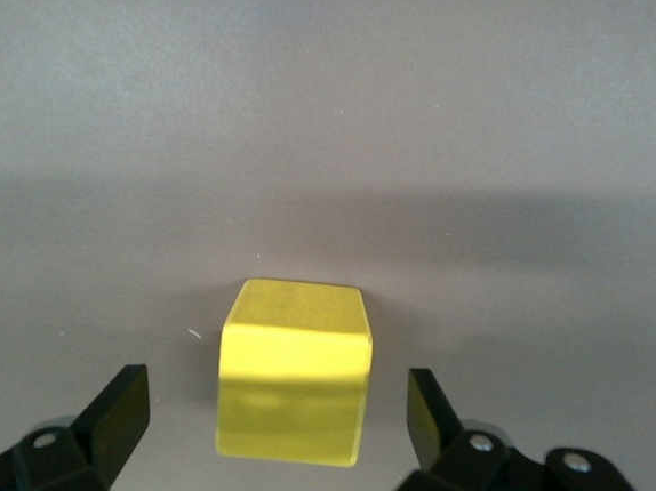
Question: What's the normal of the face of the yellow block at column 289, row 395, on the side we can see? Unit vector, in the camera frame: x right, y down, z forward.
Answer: (0.02, 0.23, -0.97)

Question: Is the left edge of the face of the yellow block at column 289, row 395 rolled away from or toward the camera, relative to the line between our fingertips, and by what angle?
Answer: Away by 2°.

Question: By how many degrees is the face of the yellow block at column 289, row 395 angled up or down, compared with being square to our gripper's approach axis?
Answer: Down by 3°.

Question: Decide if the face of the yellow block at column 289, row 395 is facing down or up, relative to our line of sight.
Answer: Down.

